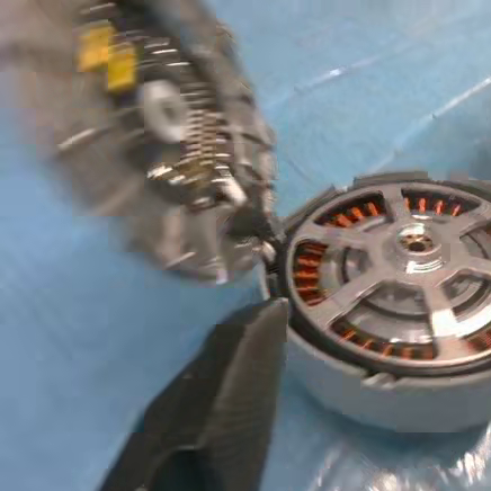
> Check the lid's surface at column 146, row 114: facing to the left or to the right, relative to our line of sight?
right
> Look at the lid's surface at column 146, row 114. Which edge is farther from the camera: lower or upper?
upper
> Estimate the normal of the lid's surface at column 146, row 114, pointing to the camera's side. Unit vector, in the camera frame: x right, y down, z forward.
[0.70, -0.13, -0.70]
